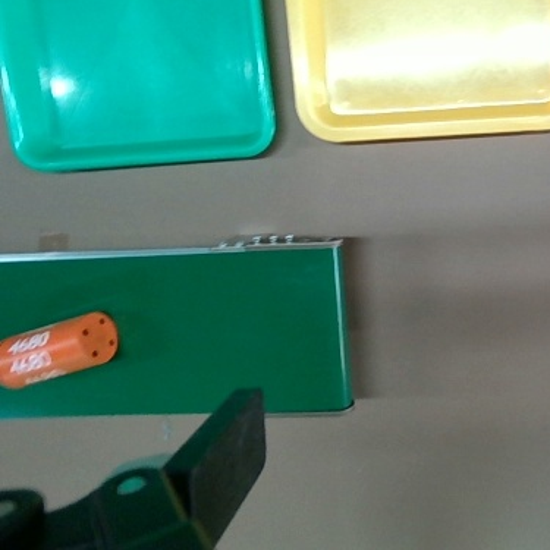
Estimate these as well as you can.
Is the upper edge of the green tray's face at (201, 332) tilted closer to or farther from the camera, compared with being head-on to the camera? Closer
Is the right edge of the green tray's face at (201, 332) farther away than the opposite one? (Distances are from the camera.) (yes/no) No
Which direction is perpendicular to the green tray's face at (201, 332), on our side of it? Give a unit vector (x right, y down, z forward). [-0.34, 0.25, -0.91]
